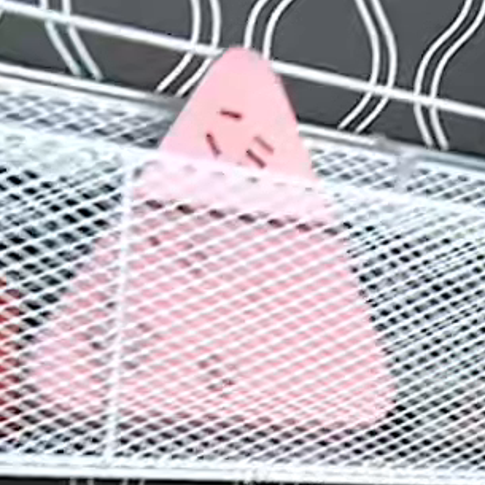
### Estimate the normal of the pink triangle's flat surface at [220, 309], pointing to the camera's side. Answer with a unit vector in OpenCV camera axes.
[0.30, 0.26, -0.92]

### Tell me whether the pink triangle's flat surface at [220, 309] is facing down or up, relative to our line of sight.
Down

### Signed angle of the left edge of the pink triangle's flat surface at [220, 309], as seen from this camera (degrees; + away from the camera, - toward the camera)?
-17

